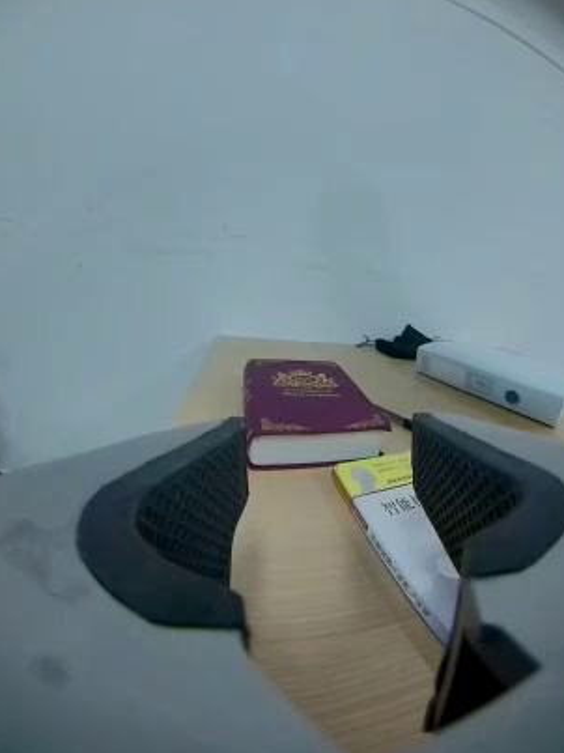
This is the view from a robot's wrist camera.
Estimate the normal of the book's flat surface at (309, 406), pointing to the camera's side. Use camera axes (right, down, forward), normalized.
x=0.09, y=-0.92, z=-0.39
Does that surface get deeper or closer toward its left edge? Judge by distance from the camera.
Closer
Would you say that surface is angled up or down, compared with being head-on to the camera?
Up
